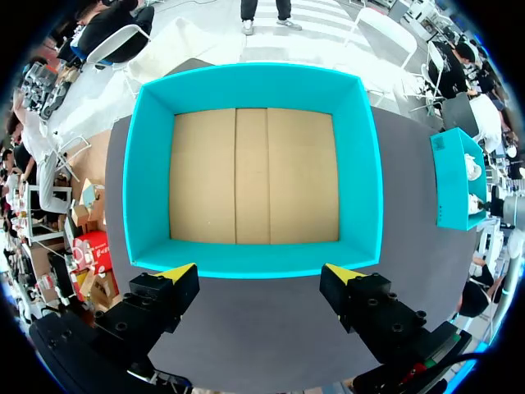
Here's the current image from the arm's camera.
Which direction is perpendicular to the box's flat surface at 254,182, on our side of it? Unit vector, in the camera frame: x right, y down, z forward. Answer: (0.02, -0.02, -1.00)
